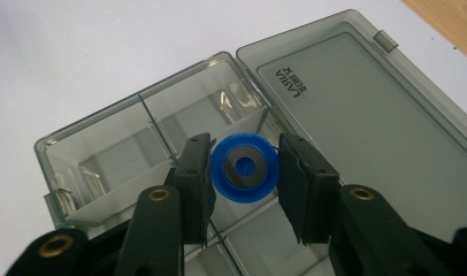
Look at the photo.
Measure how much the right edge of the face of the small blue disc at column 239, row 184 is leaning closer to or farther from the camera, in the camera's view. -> Farther from the camera by 6°
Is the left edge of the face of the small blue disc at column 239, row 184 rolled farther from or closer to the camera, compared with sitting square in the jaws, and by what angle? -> Closer to the camera by 1°
